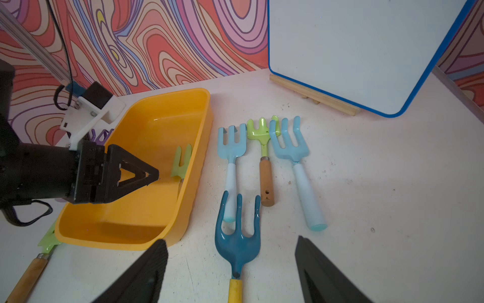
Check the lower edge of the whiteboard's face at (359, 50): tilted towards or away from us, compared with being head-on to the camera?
away
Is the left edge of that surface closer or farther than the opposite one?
farther
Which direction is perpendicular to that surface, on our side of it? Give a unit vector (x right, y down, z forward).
x=-0.79, y=0.52, z=-0.34
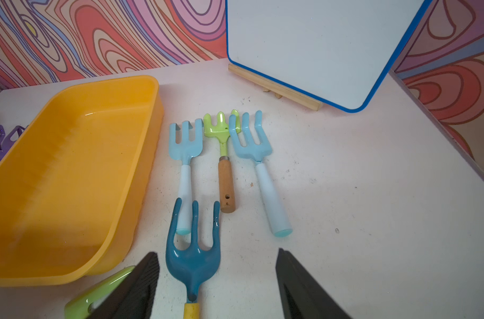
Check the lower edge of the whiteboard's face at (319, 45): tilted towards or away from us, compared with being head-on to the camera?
away
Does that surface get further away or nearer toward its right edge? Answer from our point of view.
nearer
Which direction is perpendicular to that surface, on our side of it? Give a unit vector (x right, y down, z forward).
x=-0.68, y=0.55, z=-0.49
